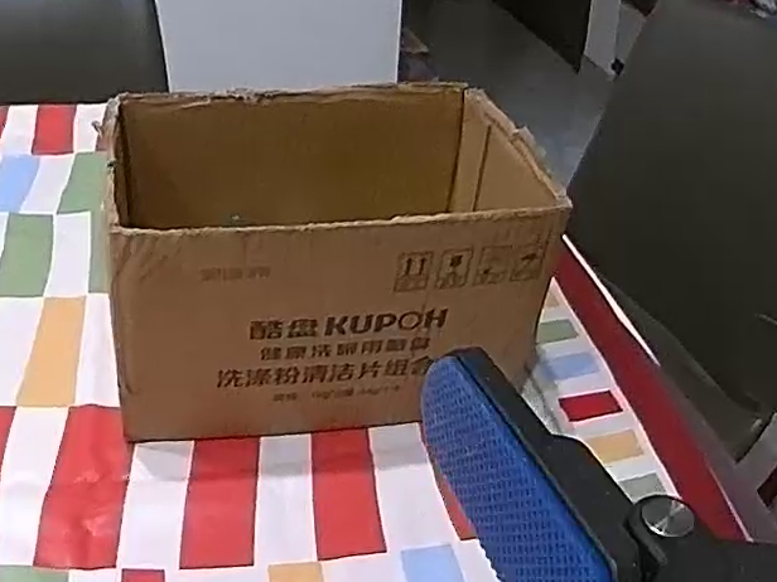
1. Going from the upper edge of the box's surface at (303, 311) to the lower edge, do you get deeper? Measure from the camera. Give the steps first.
Normal (right, down, forward): x=0.25, y=0.64, z=-0.72
Result: yes
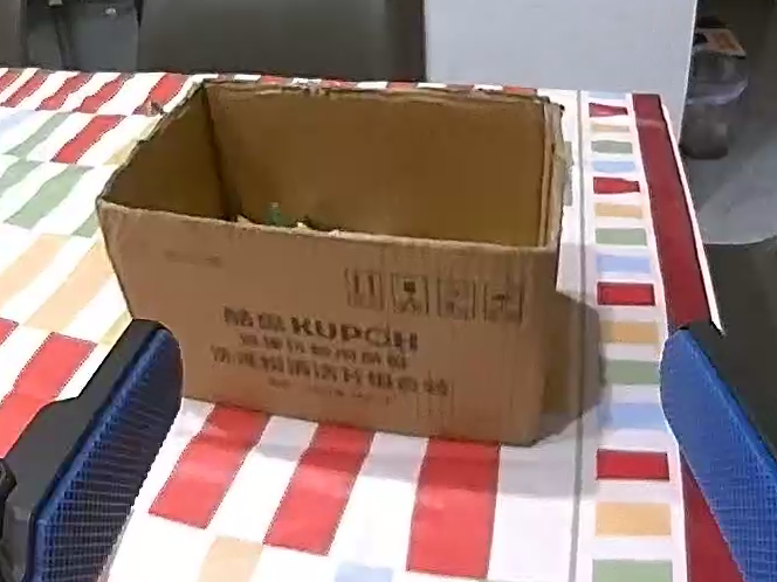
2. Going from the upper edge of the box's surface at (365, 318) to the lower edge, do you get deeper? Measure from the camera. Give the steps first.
Normal (right, down, forward): x=-0.21, y=0.68, z=-0.70
Result: yes
